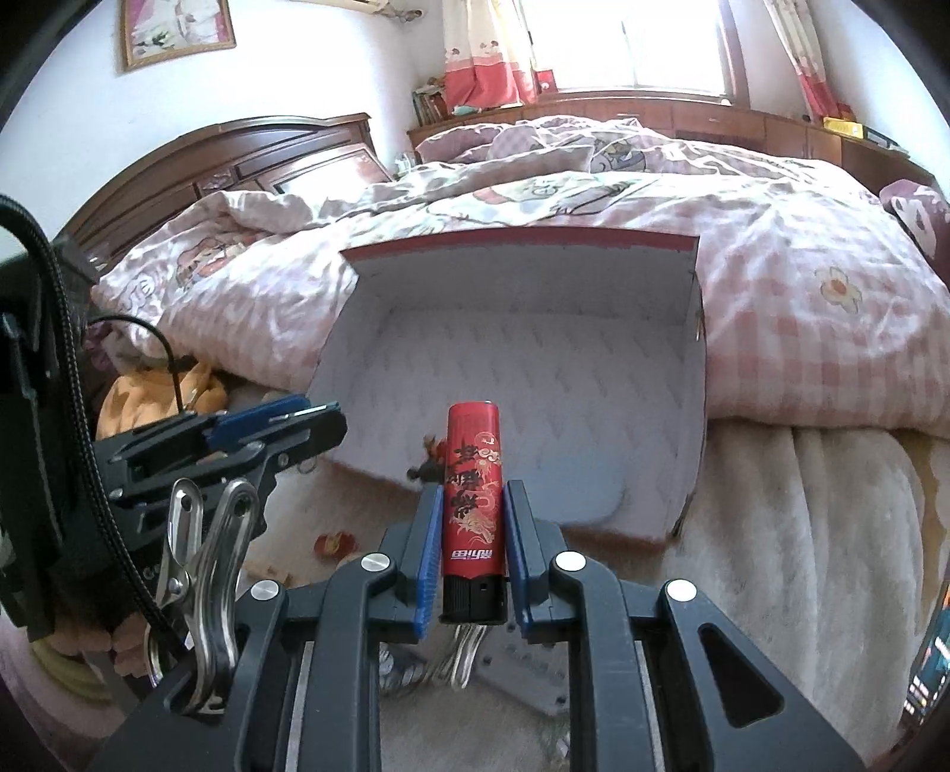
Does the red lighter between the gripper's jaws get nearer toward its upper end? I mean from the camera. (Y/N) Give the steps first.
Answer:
Ends: upper 472,402; lower 474,624
Axis, lower to upper (right, down, forward): (-0.01, -0.73, 0.69)
Result: N
